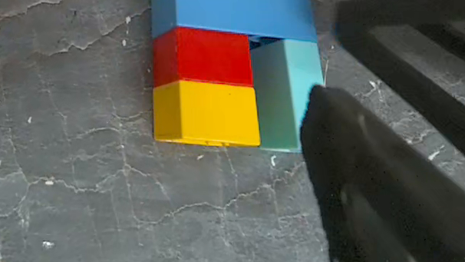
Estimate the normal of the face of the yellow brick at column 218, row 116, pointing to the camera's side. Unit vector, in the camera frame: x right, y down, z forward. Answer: (0.46, -0.06, -0.89)
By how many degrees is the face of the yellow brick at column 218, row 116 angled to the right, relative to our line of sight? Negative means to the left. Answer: 26
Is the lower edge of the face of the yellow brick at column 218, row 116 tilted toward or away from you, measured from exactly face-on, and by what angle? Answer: Toward me by 5°.
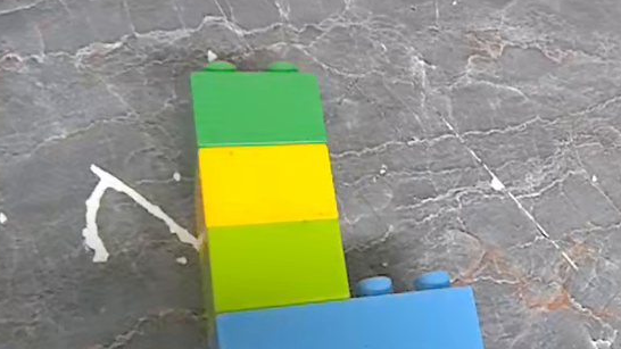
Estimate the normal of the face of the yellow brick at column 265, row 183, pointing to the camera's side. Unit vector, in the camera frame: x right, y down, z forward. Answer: (0.16, -0.40, -0.90)
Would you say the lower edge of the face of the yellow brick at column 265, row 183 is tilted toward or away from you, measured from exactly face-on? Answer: Toward me.
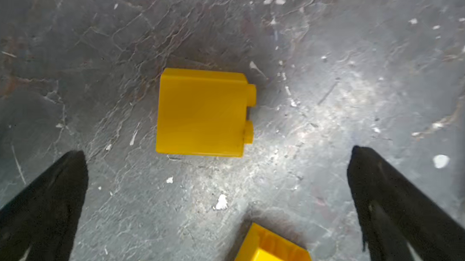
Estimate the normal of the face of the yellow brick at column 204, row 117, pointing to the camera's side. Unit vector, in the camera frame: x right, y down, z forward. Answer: (0.09, 0.37, -0.92)
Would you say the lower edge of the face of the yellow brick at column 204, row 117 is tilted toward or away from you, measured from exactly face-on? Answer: Away from me.
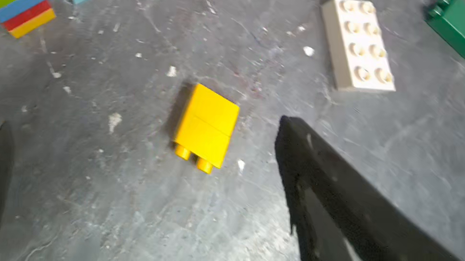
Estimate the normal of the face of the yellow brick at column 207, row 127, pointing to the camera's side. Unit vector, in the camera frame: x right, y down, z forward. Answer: (0.30, -0.04, -0.95)
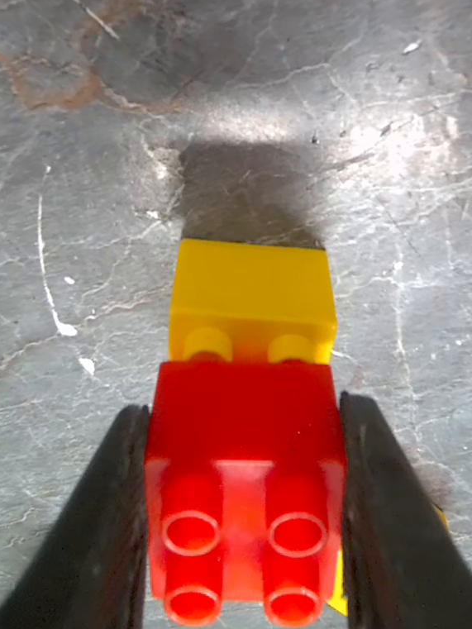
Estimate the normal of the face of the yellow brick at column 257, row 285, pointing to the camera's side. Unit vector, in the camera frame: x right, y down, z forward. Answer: (0.06, -0.63, -0.77)
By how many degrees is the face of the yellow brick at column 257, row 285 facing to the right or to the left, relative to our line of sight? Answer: To the right by 6°.
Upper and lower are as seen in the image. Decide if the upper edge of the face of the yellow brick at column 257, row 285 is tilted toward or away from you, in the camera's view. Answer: Away from me.
